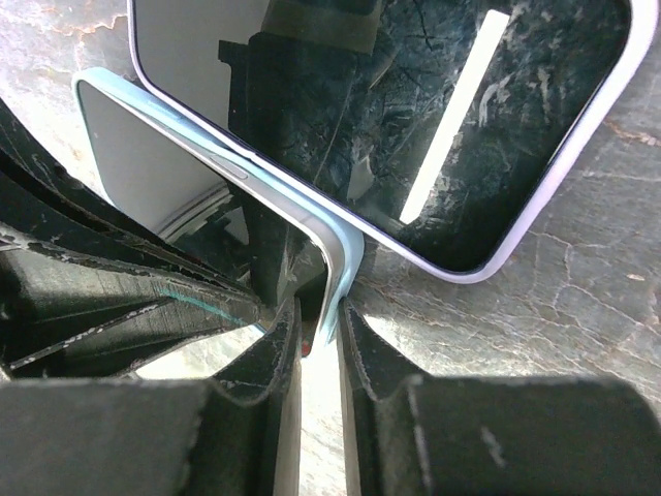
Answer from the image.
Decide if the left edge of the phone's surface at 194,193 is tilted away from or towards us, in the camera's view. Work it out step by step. Normal (right, down, forward): [-0.60, 0.46, -0.66]
Result: away from us
